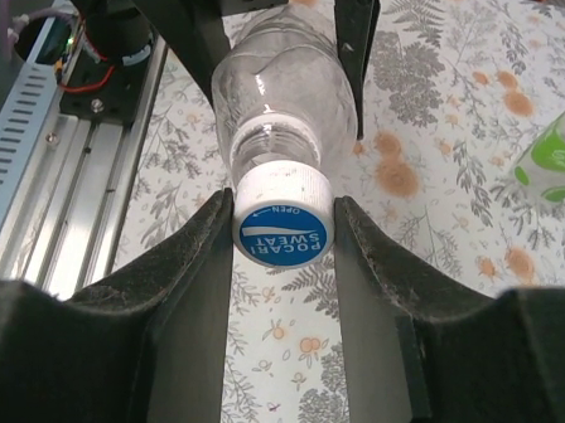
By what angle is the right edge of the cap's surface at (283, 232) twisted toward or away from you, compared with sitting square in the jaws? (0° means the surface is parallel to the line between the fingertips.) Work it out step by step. Normal (right, down, forward): (0.00, 0.61, -0.79)
Line between the fingertips: (1.00, 0.01, -0.02)
Result: away by 1°
